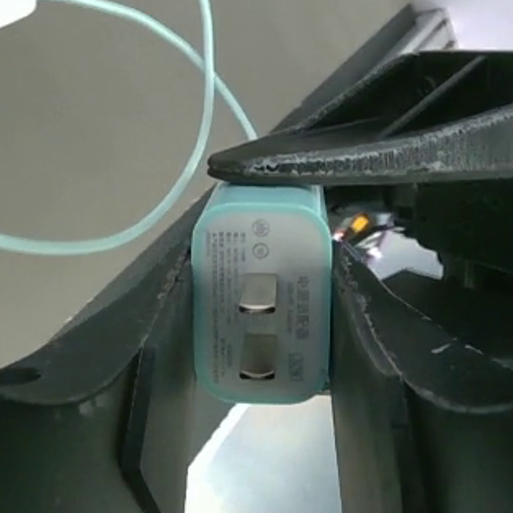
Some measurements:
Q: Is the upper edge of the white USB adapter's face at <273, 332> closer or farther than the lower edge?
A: Closer.
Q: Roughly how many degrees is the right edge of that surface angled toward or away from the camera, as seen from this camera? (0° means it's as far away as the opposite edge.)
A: 0°.
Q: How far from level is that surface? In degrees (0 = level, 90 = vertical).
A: 50°.
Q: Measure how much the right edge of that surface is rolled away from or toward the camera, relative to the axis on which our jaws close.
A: 0°.
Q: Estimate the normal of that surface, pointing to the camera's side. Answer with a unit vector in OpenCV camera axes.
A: (-0.02, 0.30, -0.95)
